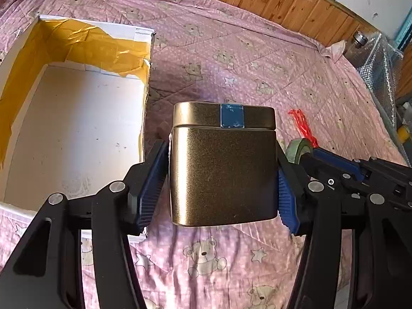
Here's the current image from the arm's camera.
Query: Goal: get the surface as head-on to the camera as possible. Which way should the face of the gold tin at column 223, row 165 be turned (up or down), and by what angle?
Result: Turn it up by 2 degrees.
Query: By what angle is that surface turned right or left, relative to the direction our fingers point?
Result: Right by 15 degrees.
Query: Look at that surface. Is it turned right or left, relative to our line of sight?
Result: Right.
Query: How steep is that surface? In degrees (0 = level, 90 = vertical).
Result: 26 degrees.
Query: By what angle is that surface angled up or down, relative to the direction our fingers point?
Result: Up by 33 degrees.
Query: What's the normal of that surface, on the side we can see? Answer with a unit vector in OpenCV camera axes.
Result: (0.19, -0.01, -0.98)
